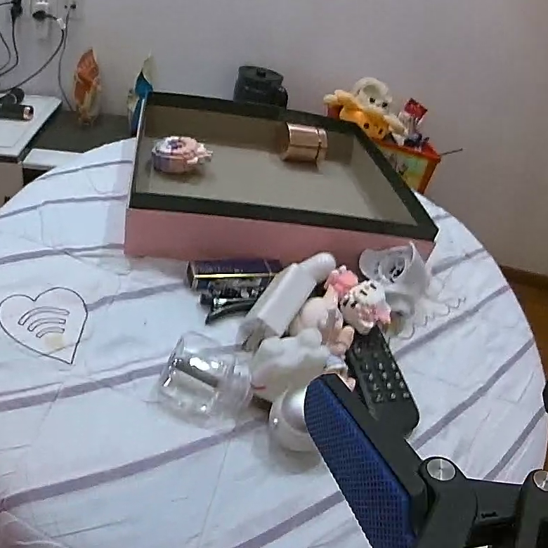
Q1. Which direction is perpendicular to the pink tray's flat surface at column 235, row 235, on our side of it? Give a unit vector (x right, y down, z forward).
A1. (0.18, 0.64, -0.74)

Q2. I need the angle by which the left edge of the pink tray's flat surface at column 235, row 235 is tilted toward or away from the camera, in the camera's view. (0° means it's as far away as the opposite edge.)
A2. toward by 8 degrees

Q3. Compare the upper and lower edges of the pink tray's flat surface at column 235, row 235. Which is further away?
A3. lower

